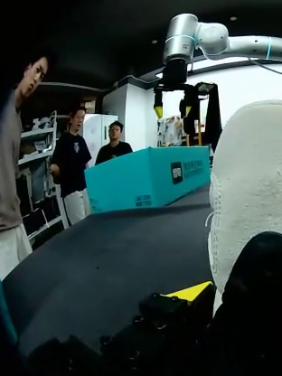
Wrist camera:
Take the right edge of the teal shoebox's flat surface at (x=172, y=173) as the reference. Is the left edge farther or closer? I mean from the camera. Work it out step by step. Normal (right, down, forward): [0.72, -0.11, -0.68]
Result: Closer.
